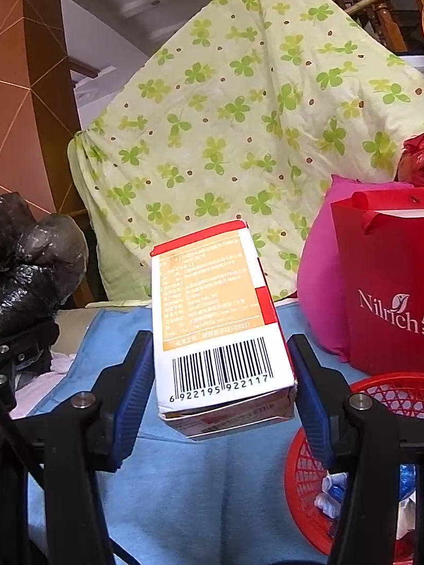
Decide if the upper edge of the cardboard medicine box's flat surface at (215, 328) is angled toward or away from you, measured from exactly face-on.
away
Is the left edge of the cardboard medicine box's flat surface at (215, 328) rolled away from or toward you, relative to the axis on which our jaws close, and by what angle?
13° away
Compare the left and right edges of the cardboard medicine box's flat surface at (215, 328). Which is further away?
left
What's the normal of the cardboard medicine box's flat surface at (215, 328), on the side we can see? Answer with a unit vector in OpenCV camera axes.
[-0.23, -0.61, -0.76]
